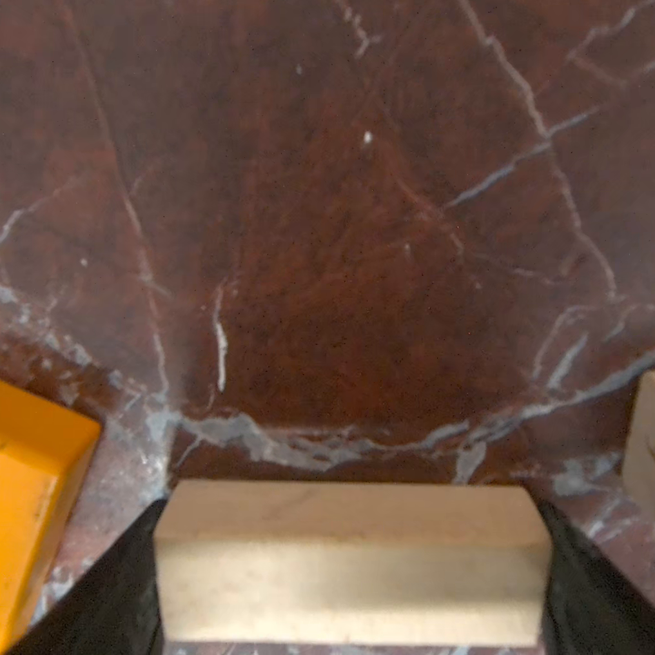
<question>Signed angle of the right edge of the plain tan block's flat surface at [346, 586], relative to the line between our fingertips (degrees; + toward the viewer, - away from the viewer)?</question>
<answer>1</answer>
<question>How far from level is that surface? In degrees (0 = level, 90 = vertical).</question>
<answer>2 deg</answer>
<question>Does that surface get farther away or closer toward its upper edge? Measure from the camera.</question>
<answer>closer</answer>
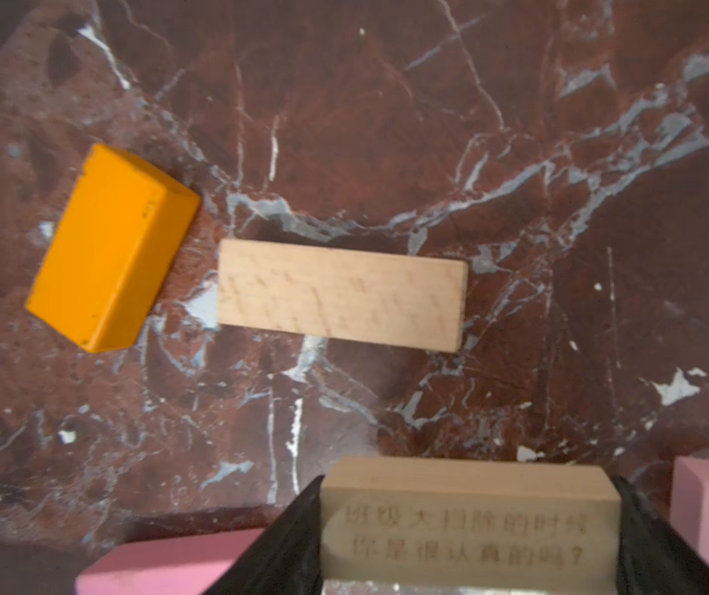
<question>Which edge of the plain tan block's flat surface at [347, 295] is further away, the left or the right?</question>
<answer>left</answer>
